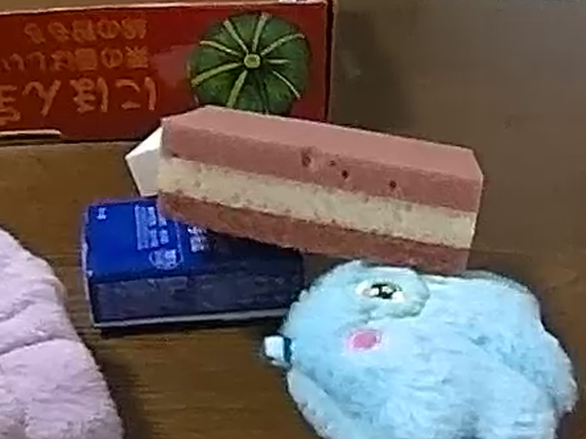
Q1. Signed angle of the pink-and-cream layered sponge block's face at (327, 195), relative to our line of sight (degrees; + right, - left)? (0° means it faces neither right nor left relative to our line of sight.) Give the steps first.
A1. Normal (right, down, forward): [-0.12, 0.16, -0.98]
Result: -5

